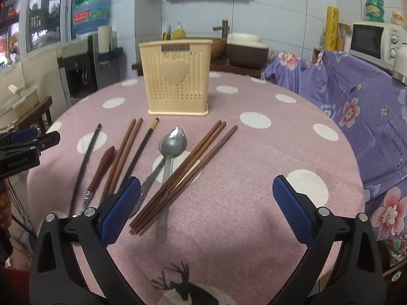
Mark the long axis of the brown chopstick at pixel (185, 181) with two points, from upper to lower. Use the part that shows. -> (237, 125) and (132, 234)
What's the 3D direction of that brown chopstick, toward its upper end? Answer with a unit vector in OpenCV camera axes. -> (0.53, -0.53, 0.66)
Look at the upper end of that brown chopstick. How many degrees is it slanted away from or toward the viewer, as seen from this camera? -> 37 deg away
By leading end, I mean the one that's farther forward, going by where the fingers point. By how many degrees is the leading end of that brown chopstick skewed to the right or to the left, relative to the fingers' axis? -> 32 deg right
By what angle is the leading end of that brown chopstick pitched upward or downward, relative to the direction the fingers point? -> 16 deg up
